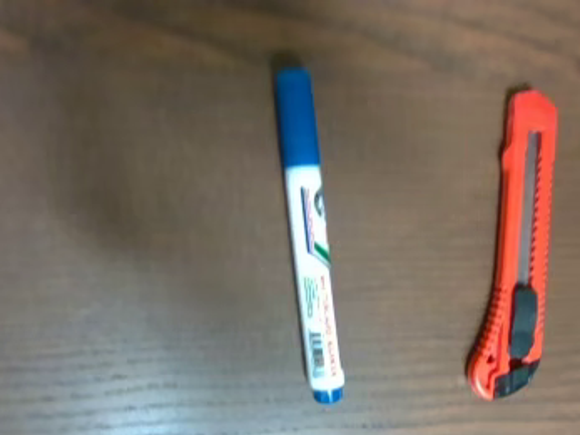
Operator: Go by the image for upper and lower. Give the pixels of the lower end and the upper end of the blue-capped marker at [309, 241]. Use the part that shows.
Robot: [328, 404] and [290, 68]
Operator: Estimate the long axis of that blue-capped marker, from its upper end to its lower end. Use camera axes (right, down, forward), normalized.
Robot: [0.11, 0.99, -0.03]
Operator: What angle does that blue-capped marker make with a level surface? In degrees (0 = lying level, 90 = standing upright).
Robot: 1°
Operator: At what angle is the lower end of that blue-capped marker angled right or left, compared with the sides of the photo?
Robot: 6° right
